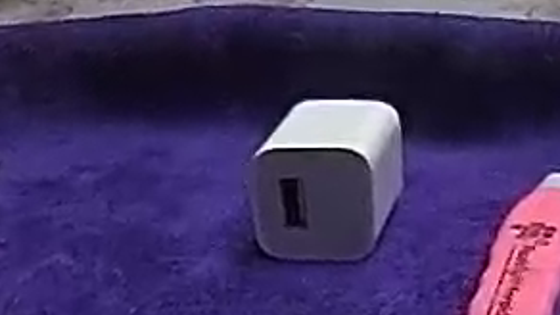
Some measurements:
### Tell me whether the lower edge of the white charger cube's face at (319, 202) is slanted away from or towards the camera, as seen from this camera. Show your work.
Normal (right, down, forward): [-0.28, 0.35, -0.89]
Result: Away from the camera.

